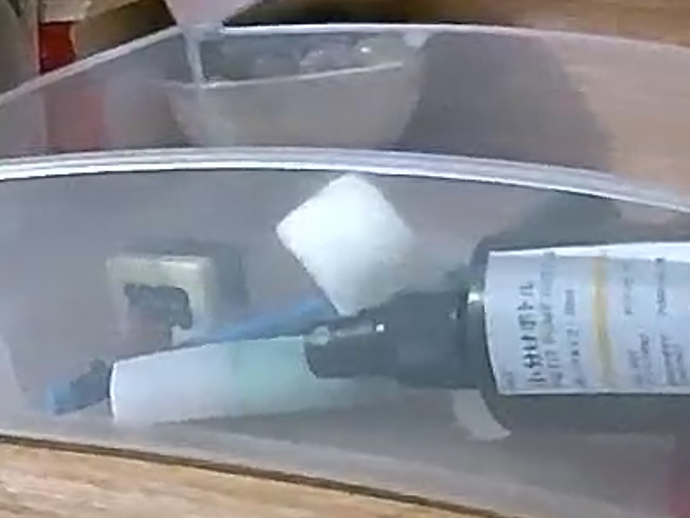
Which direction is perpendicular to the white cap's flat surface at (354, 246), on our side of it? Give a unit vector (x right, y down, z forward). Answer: [-0.37, 0.44, -0.82]
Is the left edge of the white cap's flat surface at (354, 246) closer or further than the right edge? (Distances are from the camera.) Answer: further
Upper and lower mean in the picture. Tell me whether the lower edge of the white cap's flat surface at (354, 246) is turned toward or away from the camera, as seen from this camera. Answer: away
